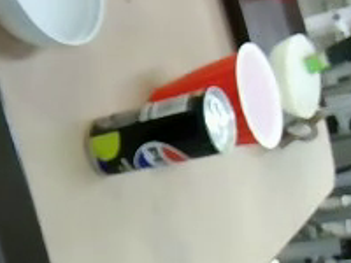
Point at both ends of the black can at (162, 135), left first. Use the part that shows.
(88, 152) and (235, 119)
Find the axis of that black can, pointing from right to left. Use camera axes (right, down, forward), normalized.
(-0.86, 0.19, 0.48)
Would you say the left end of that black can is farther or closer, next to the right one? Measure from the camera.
Farther.
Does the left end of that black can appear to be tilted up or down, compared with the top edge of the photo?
Down.
